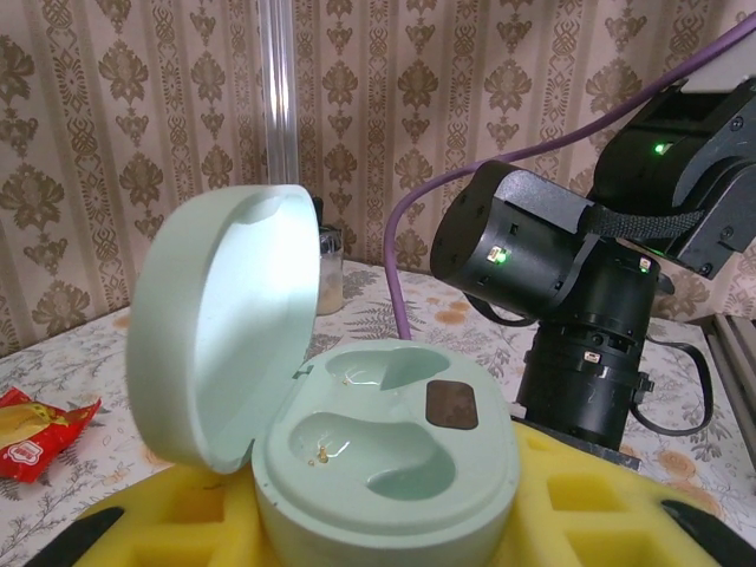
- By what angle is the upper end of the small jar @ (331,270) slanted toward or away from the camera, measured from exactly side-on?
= toward the camera by 23 degrees
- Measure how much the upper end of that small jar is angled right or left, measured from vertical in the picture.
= right by 1 degree
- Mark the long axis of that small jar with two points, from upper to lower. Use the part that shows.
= (331,226) and (330,315)
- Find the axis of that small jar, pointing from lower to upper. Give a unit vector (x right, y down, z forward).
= x=0.05, y=-0.91, z=-0.41
